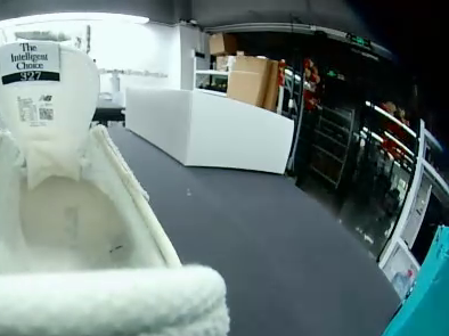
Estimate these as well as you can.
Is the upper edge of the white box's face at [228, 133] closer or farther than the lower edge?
Closer.

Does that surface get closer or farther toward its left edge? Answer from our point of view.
Closer.

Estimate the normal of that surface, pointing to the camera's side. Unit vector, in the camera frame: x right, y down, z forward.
(0.58, 0.38, -0.72)

